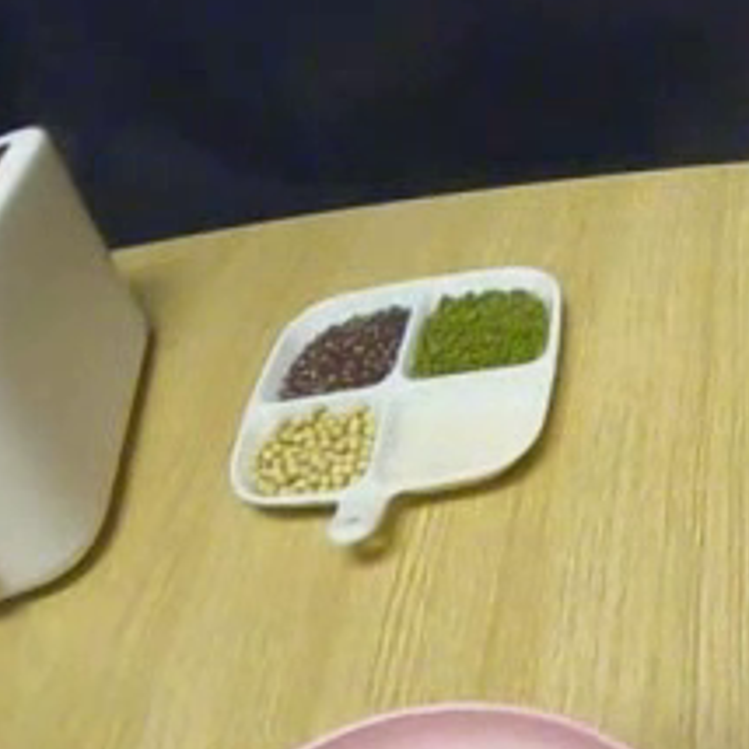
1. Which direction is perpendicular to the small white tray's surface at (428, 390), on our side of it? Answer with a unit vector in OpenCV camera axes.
(-0.33, -0.73, -0.60)
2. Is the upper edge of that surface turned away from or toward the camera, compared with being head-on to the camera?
away
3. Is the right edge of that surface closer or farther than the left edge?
closer
